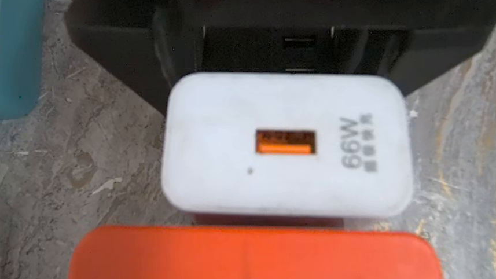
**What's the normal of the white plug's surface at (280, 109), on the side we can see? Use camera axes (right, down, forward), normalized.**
(-0.05, -0.31, -0.95)

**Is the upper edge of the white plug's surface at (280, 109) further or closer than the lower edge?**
further

